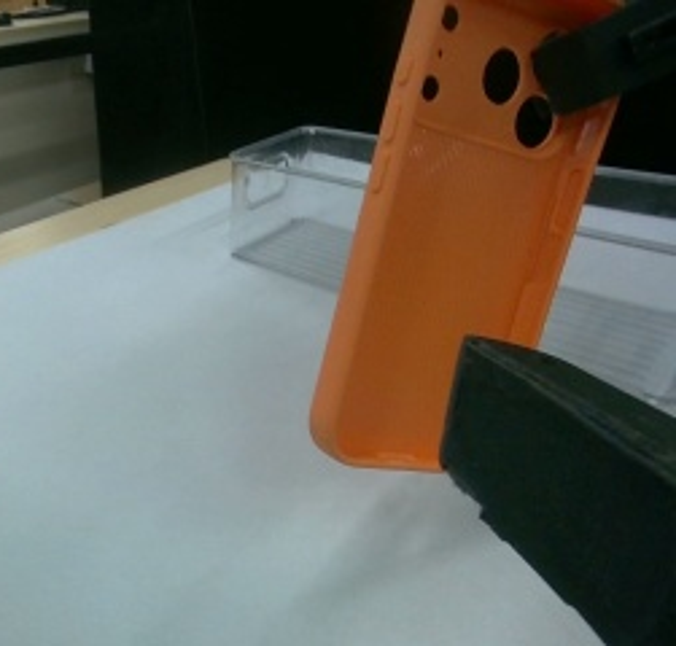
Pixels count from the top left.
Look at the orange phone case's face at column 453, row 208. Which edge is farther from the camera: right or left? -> Right.
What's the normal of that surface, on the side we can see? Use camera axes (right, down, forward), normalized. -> (0.57, 0.18, -0.80)
